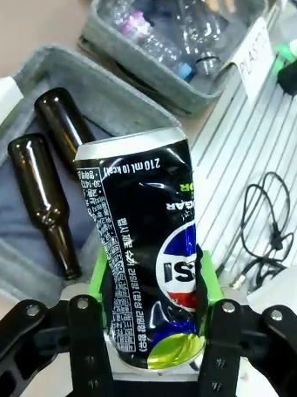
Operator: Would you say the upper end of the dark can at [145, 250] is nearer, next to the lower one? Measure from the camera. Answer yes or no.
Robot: yes
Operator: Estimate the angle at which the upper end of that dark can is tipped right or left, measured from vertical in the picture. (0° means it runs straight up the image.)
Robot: 7 deg left
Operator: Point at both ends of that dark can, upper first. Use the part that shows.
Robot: [131, 132] and [159, 369]
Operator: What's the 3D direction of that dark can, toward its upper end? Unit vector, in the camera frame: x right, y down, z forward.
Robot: [-0.10, -0.93, -0.34]
